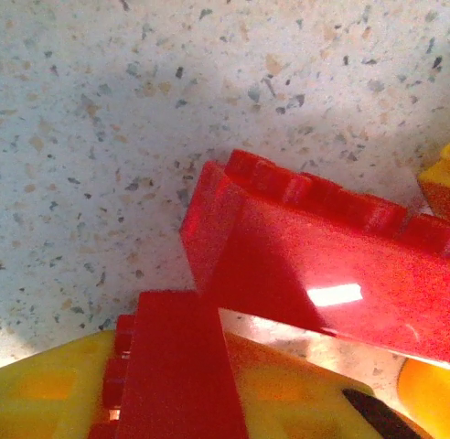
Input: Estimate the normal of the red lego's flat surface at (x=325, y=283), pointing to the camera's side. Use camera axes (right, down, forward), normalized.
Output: [0.24, 0.27, -0.93]
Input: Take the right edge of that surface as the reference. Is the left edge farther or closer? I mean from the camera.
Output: Closer.
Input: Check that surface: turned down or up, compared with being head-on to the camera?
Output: Down.
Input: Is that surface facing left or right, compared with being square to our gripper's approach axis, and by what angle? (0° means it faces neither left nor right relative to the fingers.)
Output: Right by 5 degrees.
